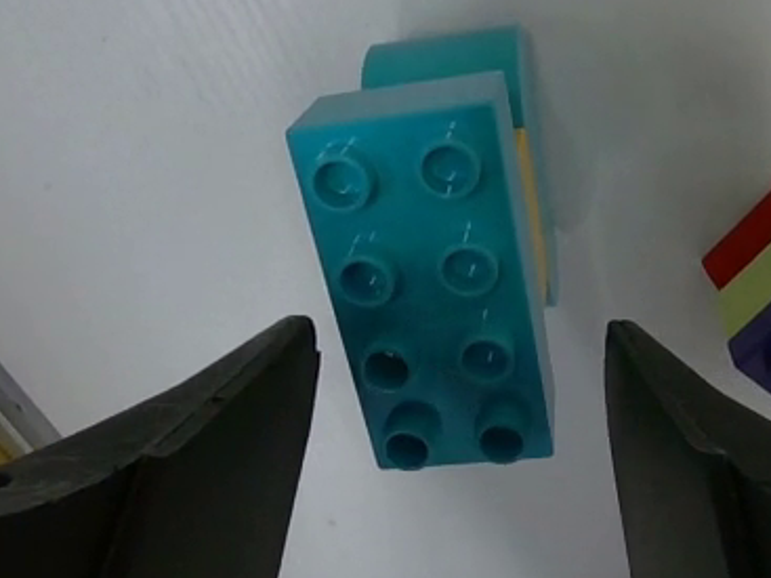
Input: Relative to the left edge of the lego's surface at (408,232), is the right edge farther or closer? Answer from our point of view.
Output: Closer.
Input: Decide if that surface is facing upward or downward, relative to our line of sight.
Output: Down.
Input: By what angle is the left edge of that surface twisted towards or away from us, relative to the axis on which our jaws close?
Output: Away by 2°.
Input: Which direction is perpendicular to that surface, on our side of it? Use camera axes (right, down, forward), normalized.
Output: (-0.16, 0.47, -0.87)
